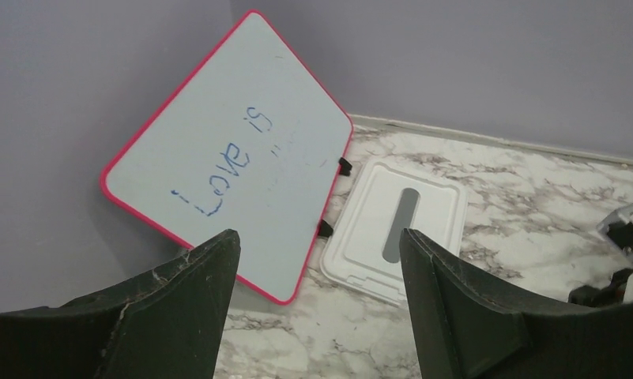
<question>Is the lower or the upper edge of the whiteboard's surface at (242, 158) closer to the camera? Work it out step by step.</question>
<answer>Normal (right, down, forward): [0.71, -0.22, -0.66]
Result: Lower.</answer>
